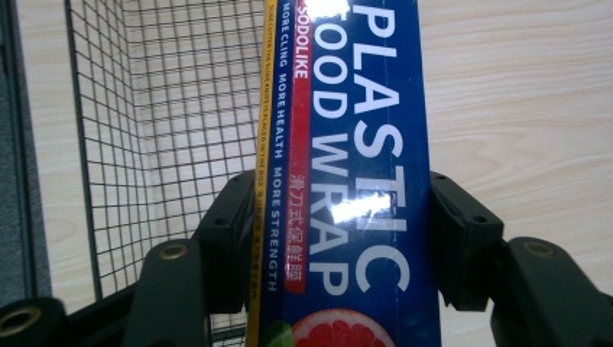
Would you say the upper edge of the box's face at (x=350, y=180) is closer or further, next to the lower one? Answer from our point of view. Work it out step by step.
Normal (right, down, forward): x=0.12, y=-0.24, z=-0.96
Result: Further

